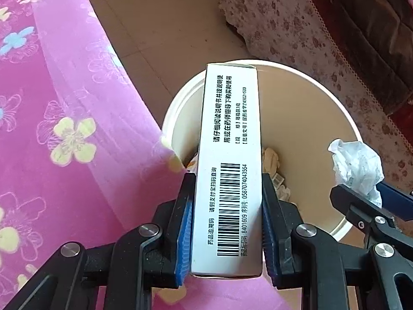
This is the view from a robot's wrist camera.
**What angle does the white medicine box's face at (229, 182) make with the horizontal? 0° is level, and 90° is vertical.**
6°.

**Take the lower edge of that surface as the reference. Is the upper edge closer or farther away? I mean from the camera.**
Farther away.

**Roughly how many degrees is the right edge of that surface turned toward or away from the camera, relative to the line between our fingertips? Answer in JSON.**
{"direction": "away", "degrees": 6}

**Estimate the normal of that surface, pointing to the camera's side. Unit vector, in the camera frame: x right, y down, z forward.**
(0.05, -0.41, -0.91)

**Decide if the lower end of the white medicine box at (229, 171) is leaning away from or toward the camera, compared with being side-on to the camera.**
Toward.

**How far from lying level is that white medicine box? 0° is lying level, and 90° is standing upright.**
1°.

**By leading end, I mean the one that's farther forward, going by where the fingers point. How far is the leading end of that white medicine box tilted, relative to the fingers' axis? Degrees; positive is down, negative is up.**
-42

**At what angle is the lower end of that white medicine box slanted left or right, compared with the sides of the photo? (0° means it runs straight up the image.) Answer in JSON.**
{"direction": "left", "degrees": 1}

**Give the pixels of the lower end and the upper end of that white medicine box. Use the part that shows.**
(226, 279) and (231, 63)

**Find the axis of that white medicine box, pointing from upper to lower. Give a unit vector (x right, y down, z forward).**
(-0.06, 0.91, -0.41)

